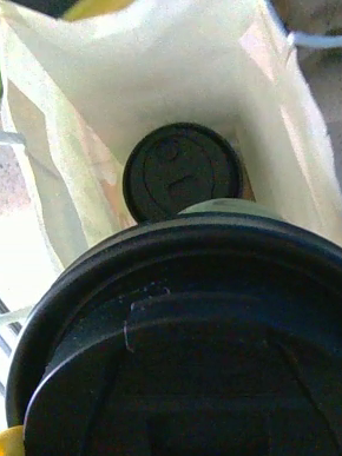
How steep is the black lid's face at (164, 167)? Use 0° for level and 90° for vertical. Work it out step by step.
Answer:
Normal (right, down, forward): x=-0.16, y=-0.07, z=-0.99
Up: x=-0.18, y=-0.19, z=-0.96
Result: 7 degrees
